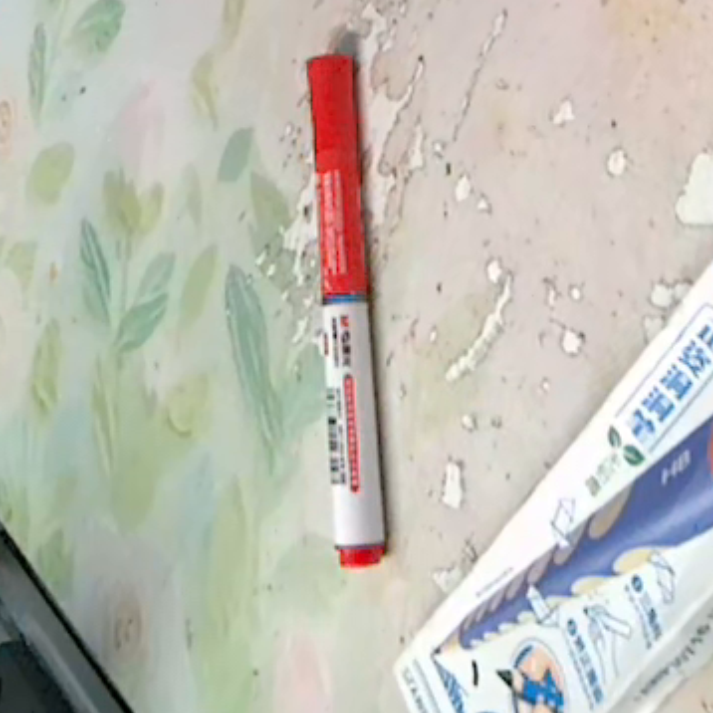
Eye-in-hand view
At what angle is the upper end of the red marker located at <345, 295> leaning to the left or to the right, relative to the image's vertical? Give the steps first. Ends: upper <330, 55>; lower <361, 566>
Result: Left by 3 degrees
